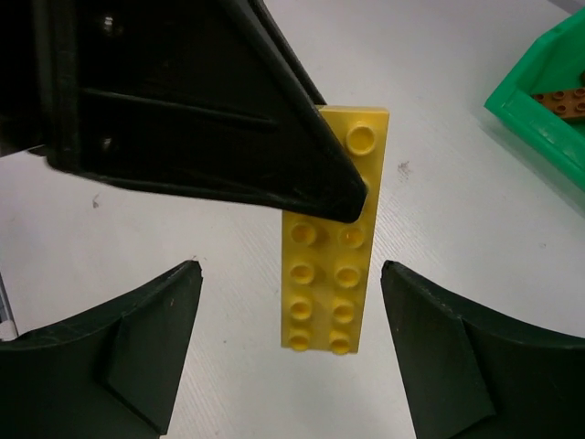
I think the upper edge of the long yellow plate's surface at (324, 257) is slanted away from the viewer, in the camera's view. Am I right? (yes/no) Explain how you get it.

Normal (right, down, forward): (-0.09, 0.37, -0.92)
Result: No

